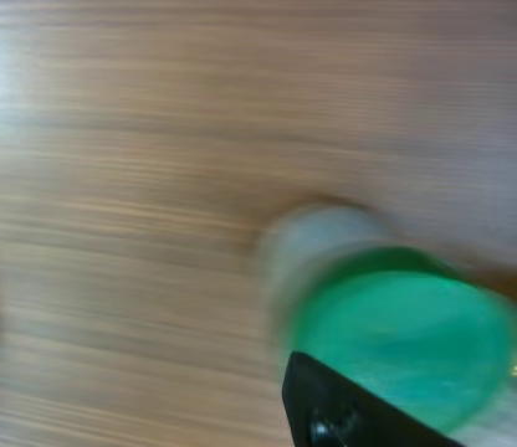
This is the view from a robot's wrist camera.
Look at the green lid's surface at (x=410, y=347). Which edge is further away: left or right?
The right edge
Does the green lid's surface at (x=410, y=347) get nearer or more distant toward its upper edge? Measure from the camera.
Nearer
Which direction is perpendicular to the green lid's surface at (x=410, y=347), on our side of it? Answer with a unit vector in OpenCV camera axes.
x=0.14, y=0.16, z=-0.98
